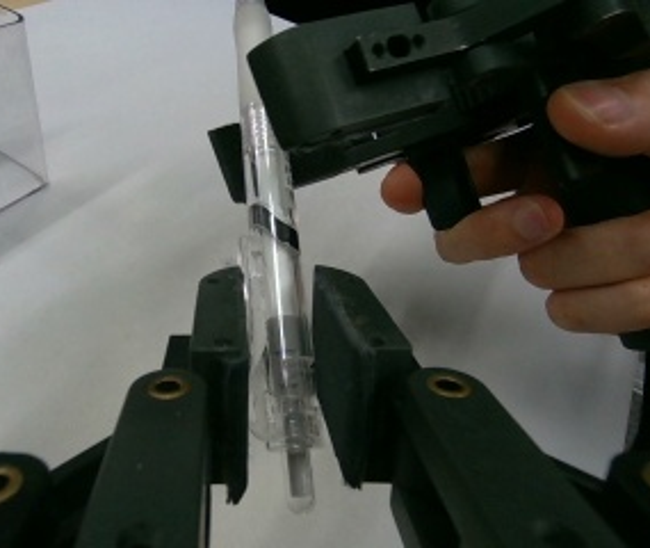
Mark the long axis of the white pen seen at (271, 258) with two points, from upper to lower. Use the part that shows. (241, 0) and (299, 510)
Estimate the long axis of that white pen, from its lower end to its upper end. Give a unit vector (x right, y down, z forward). [-0.14, -0.93, 0.35]
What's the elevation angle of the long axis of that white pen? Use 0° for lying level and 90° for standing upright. 21°.
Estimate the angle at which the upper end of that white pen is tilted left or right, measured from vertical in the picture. 7° left.
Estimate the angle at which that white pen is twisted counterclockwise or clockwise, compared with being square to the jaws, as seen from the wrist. 6° counterclockwise.
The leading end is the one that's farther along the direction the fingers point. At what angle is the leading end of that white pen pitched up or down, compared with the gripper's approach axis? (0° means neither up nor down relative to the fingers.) 50° up.
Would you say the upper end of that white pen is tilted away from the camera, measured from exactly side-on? Yes.
